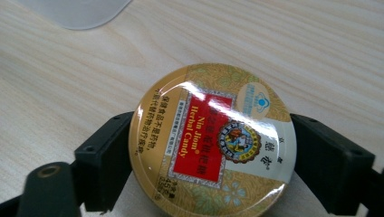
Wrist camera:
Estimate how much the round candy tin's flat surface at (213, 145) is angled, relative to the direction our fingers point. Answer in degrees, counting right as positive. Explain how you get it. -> Normal (right, down, forward): (-0.03, -0.30, -0.95)
Fingers: (-0.01, -0.31, 0.95)
Result: -2
